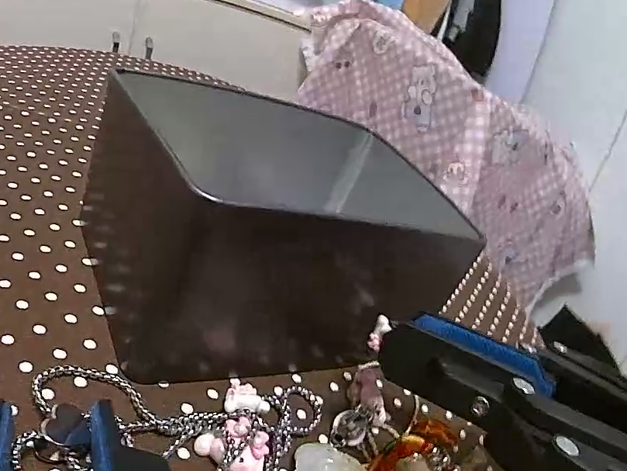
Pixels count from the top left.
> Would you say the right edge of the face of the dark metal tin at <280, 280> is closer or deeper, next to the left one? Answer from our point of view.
Deeper
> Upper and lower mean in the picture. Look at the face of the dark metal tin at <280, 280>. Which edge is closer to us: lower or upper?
Upper
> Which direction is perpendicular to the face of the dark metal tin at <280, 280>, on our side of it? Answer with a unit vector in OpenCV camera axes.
(0.50, 0.61, -0.62)
